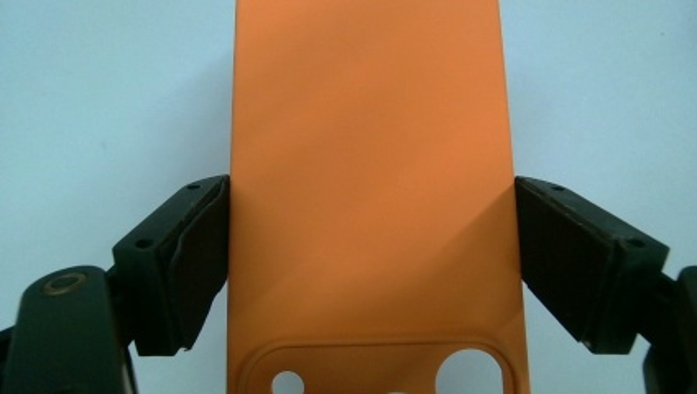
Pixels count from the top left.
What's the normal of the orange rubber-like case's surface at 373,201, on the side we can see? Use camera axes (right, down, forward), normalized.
[0.01, -0.13, -0.99]
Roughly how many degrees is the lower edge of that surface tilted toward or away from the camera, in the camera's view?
7 deg toward
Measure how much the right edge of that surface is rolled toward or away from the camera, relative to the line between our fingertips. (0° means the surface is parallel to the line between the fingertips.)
0 deg
